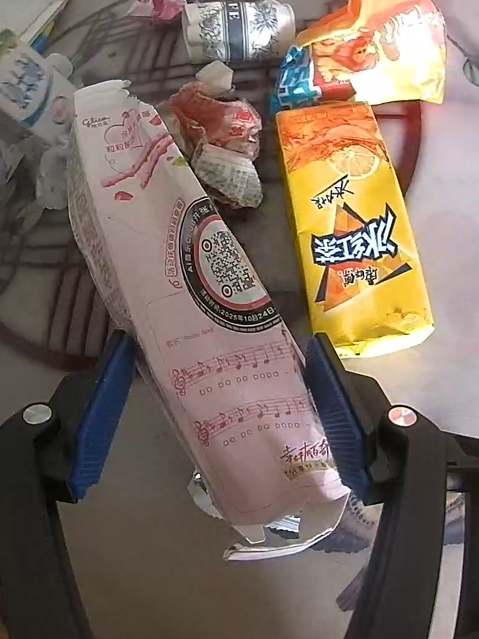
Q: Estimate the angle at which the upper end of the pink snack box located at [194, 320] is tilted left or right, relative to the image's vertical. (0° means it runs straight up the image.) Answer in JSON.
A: {"direction": "left", "degrees": 27}
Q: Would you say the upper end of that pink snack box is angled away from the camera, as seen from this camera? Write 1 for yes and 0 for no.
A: 1
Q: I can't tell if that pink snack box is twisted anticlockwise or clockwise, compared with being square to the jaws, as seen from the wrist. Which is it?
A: anticlockwise
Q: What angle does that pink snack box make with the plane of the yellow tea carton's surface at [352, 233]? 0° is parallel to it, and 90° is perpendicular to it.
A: 9°
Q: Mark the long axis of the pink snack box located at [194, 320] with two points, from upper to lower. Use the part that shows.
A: [85, 87] and [317, 543]
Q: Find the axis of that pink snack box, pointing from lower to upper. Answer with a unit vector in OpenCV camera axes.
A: [-0.47, -0.87, 0.13]
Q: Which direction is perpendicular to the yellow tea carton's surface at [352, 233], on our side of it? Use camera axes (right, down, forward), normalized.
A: [-0.20, -0.21, -0.96]
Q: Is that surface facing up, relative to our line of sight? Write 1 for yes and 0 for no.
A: 1
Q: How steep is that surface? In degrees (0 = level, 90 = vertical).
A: 1°
